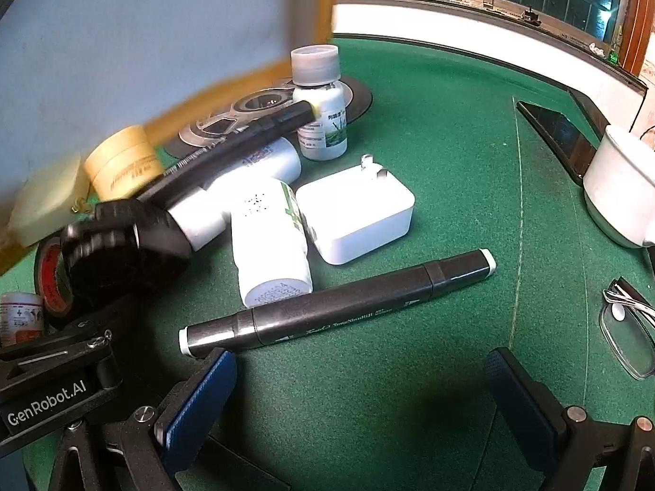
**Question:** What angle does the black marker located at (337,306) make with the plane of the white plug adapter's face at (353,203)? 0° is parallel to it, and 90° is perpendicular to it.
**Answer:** 2 degrees

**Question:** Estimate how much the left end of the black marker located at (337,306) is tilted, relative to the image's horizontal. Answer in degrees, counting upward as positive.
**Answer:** -14

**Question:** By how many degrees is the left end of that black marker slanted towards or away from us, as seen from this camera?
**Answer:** 4 degrees towards

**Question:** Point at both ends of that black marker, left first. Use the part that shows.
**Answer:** (178,344) and (495,262)

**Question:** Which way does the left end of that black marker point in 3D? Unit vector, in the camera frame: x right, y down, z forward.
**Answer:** x=-0.97, y=0.23, z=-0.07

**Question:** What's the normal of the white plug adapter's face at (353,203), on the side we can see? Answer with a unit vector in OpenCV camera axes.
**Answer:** x=-0.04, y=-0.57, z=-0.82

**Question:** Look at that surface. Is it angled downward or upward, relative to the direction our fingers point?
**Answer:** Up

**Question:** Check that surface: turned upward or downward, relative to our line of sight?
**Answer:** Up

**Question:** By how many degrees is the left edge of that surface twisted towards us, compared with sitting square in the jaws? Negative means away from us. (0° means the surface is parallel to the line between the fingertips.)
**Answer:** 3

